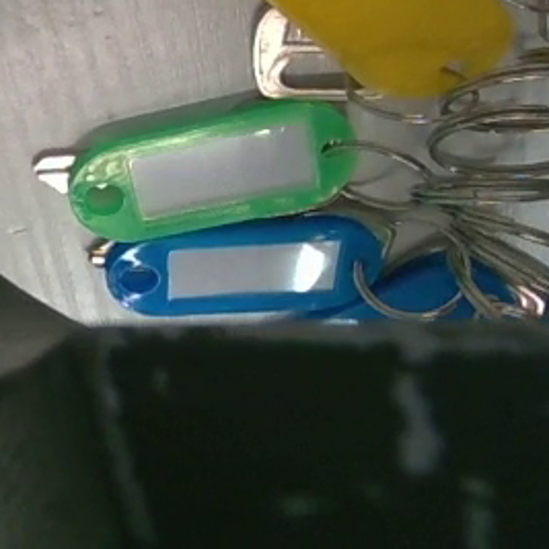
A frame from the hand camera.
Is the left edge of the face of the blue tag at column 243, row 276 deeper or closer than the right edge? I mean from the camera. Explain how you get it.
Normal (right, down, forward): (0.24, 0.67, -0.70)
Result: closer

